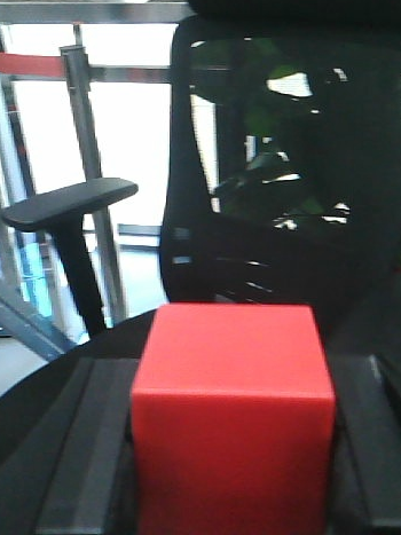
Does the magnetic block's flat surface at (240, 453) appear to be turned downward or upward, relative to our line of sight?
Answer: down
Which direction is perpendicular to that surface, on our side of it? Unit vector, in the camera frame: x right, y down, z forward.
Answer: [-0.04, 0.41, -0.91]
